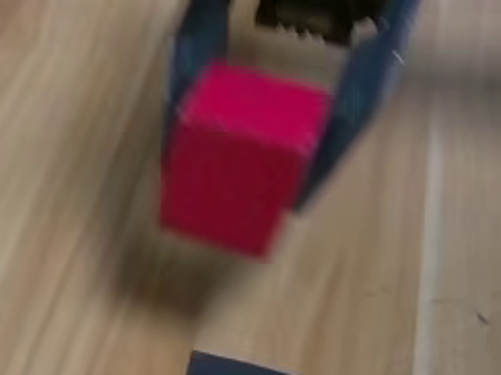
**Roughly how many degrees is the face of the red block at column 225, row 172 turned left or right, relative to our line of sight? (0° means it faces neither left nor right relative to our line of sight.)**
left by 23°

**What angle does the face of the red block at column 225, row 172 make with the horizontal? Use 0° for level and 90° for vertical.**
88°

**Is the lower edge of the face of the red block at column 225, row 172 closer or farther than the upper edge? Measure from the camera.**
farther

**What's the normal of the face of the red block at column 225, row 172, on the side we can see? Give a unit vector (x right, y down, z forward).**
[-0.33, 0.46, -0.83]

